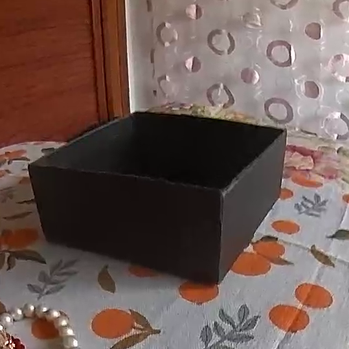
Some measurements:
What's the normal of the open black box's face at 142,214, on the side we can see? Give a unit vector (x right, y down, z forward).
[-0.46, 0.37, -0.81]
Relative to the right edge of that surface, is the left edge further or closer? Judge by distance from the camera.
Further
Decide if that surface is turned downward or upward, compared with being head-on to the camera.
Down
